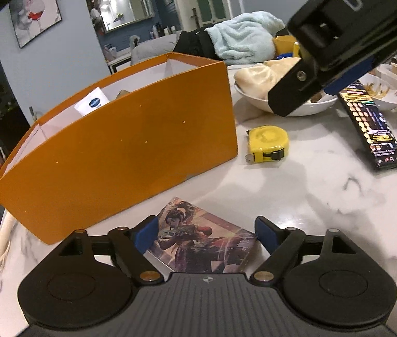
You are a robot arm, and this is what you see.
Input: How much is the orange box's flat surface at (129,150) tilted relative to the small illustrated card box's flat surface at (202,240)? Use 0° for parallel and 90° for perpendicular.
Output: 88 degrees
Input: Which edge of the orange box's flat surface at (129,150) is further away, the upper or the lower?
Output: Lower
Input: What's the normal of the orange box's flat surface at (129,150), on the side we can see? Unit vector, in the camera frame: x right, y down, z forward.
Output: (0.39, 0.56, -0.74)
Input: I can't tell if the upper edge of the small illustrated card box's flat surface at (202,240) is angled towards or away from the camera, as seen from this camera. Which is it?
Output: Away
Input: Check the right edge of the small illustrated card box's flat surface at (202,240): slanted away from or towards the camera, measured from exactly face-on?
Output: Towards
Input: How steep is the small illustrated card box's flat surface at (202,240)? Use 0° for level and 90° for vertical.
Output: 1 degree
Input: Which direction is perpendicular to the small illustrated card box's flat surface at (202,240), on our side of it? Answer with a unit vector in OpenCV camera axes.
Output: (-0.21, -0.70, -0.68)
